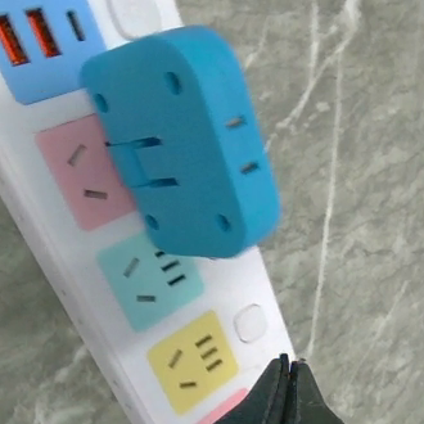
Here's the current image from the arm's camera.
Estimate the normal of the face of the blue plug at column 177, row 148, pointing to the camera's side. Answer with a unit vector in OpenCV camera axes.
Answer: [-0.69, 0.41, -0.59]
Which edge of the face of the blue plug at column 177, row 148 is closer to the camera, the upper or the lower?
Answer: upper
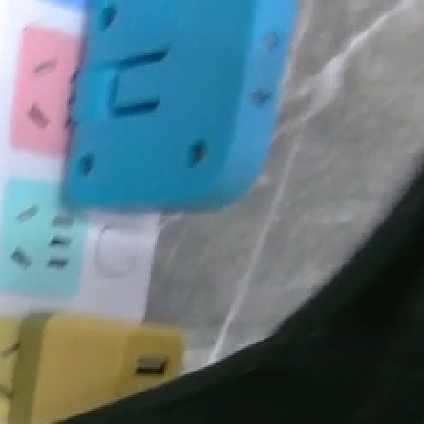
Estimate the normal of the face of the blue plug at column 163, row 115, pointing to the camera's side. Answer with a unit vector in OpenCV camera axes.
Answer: [-0.52, -0.01, -0.85]
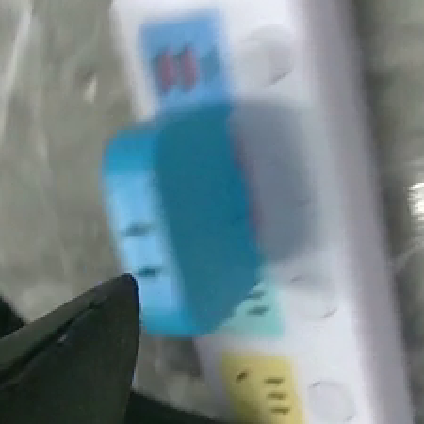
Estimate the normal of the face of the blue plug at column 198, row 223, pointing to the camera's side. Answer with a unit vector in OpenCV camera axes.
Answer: [0.73, 0.00, -0.69]
